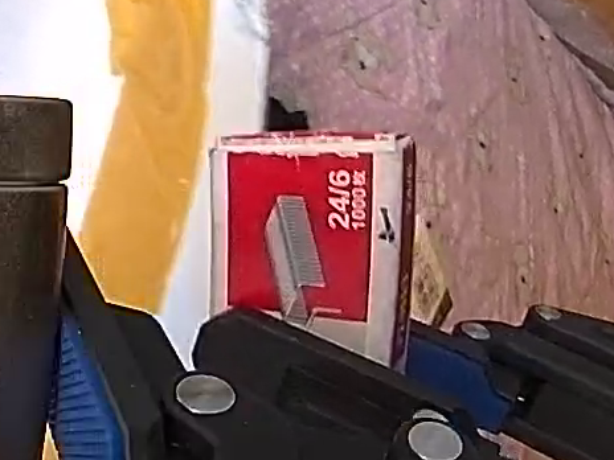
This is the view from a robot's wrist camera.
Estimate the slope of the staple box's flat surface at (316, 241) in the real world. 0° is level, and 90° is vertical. 75 degrees
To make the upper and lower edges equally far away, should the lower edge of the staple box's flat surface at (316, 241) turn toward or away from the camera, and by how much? turn it 17 degrees toward the camera
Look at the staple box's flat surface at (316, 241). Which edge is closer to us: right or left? right
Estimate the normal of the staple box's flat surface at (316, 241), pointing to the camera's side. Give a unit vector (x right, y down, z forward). [-0.33, 0.26, -0.91]
